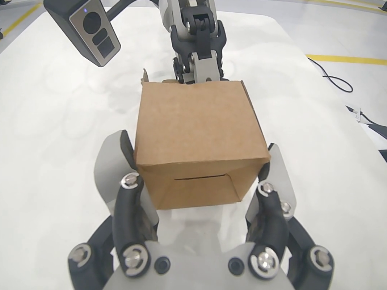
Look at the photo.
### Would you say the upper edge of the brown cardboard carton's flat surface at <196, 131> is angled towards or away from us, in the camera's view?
Away

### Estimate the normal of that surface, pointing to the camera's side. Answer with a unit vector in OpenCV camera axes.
(0.01, -0.54, -0.84)

